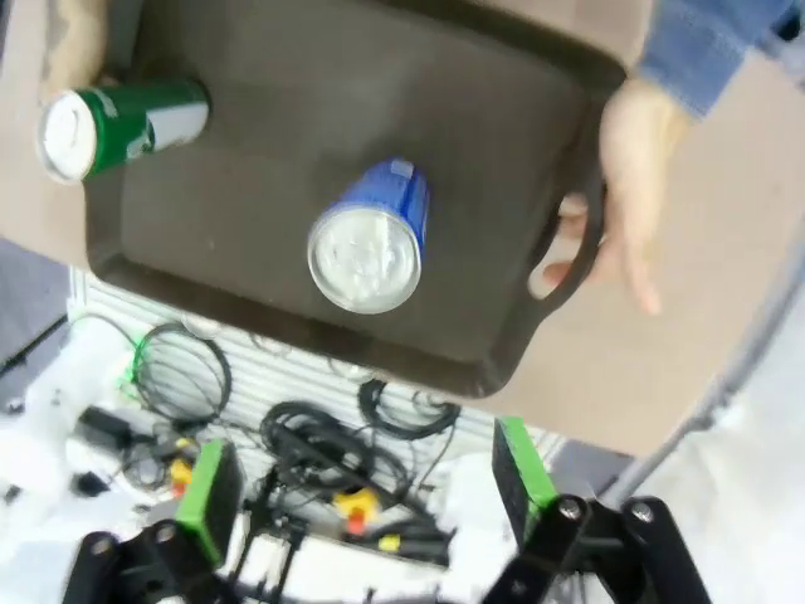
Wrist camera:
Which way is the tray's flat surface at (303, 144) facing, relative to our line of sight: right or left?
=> left
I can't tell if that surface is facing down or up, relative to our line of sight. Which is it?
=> down
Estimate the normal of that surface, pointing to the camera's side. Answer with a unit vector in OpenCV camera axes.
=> (-0.07, 0.48, -0.88)
